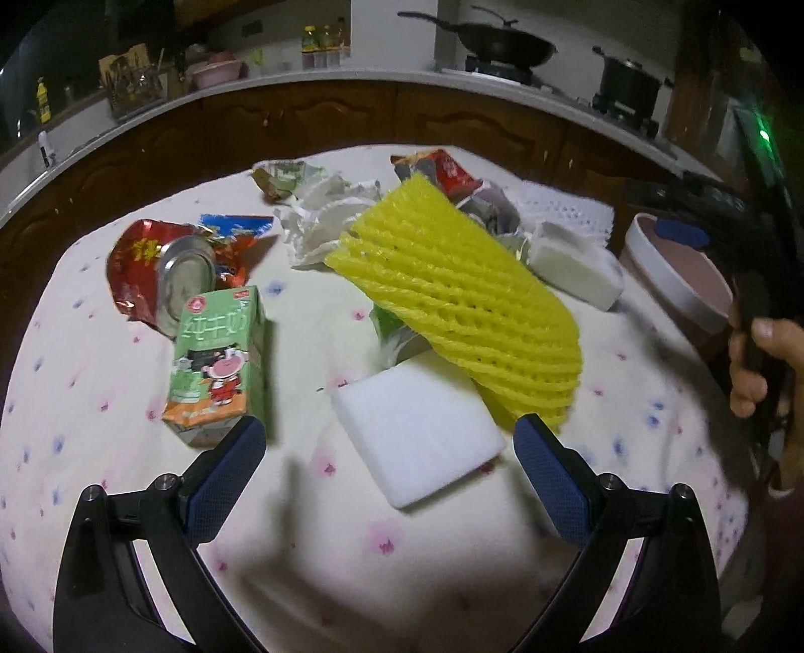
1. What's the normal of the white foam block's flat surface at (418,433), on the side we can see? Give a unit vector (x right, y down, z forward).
x=0.09, y=-0.47, z=-0.88
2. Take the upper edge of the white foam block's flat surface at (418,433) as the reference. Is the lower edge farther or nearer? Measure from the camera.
Nearer.
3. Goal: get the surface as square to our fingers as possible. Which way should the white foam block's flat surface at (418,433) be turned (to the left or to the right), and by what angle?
Turn it left by 2 degrees.
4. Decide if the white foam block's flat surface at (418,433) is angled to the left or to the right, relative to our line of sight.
Right.
